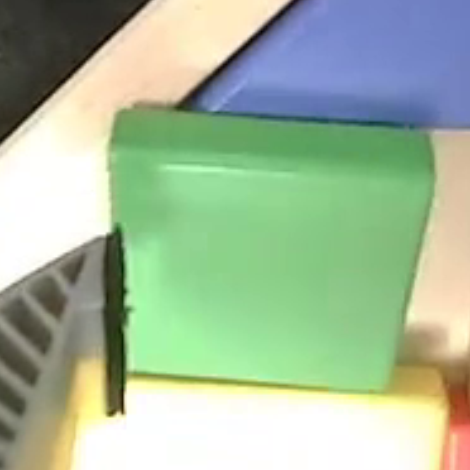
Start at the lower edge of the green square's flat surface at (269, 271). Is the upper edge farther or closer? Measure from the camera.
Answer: closer
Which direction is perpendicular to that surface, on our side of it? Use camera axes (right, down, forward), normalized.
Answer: x=-0.04, y=0.60, z=-0.80
